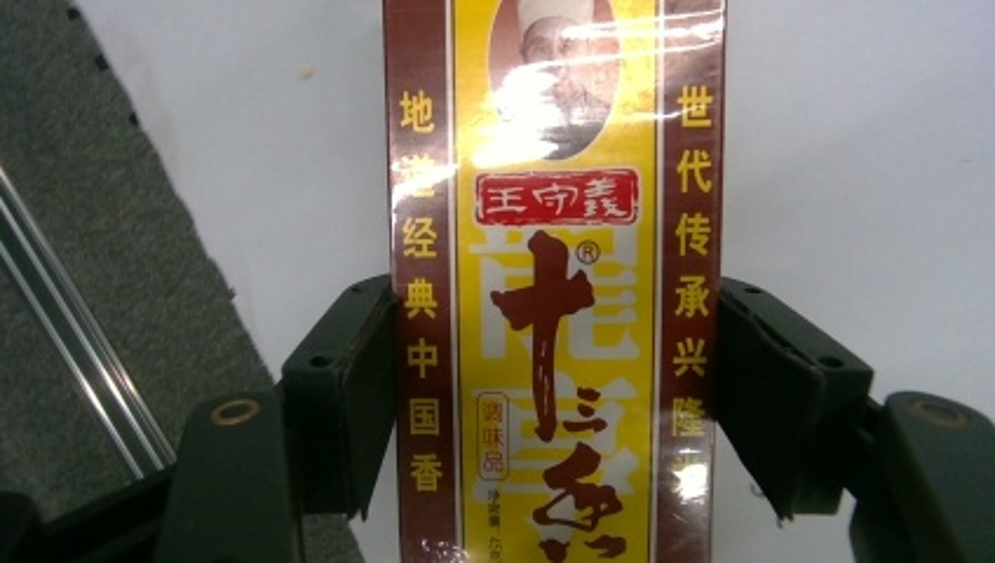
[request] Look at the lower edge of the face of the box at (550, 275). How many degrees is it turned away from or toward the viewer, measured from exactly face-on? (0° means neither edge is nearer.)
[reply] 4° away.
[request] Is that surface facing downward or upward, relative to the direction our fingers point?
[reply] Up.
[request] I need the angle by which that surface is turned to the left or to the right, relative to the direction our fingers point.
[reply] 4° left.
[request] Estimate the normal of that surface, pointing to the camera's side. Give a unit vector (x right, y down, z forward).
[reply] (-0.06, 0.09, -0.99)
